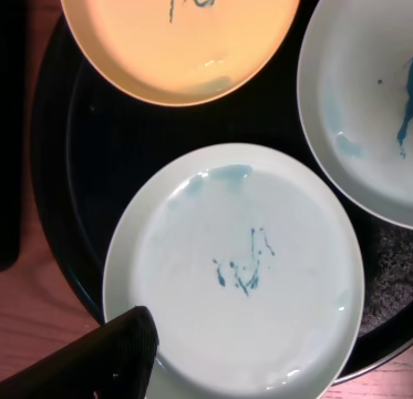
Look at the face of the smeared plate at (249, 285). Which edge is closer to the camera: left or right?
the right edge

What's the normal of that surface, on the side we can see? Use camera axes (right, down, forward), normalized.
(-0.50, -0.04, -0.86)

